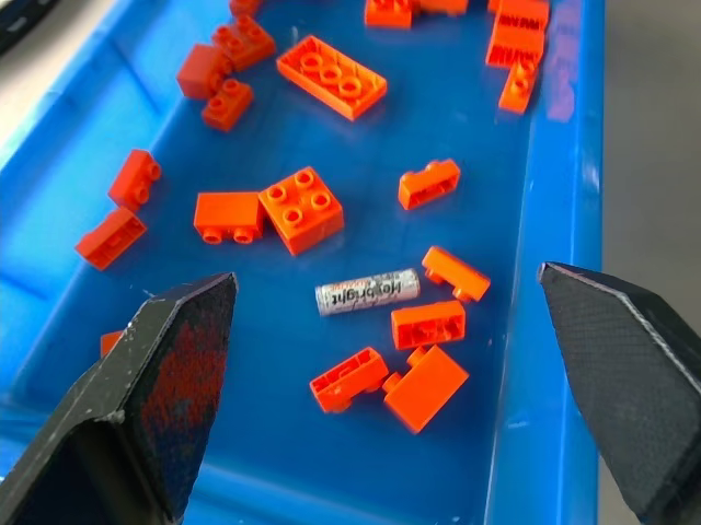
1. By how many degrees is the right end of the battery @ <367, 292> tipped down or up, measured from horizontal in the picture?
10° up
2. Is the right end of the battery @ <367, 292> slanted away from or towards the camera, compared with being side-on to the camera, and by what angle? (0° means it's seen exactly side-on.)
3° away from the camera
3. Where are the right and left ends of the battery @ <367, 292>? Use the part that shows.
<419, 283> and <316, 301>
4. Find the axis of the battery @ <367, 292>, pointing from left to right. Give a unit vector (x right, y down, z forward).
[0.98, -0.17, 0.02]
